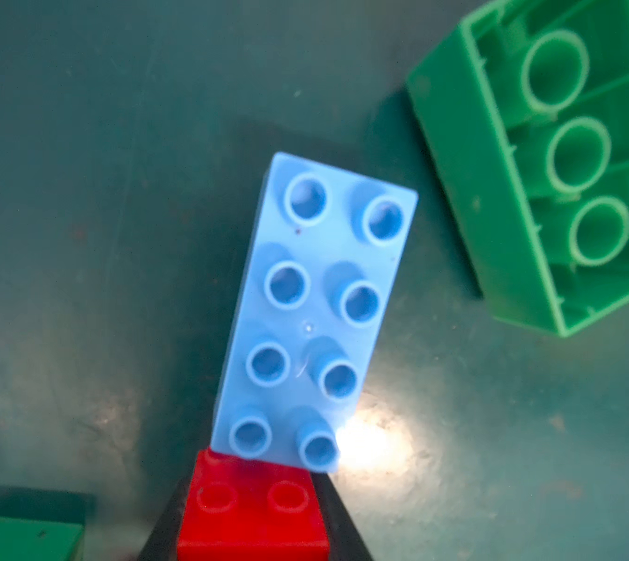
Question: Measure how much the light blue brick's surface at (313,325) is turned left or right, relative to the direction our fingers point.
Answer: right by 1°

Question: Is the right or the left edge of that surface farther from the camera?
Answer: right

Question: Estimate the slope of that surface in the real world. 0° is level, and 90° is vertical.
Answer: 2°

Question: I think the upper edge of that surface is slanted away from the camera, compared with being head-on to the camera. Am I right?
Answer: no

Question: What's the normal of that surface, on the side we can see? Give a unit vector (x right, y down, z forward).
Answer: (0.25, 0.09, -0.96)

